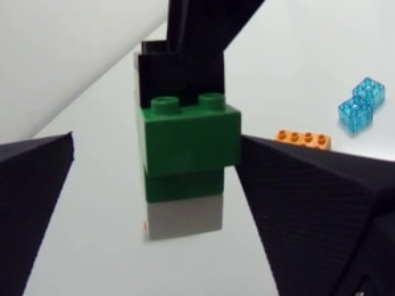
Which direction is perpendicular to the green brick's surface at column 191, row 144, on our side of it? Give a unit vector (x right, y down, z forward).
[0.25, 0.37, -0.89]

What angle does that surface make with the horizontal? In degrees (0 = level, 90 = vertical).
75°

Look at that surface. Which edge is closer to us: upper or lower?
upper

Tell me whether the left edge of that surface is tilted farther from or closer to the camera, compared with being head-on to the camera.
closer

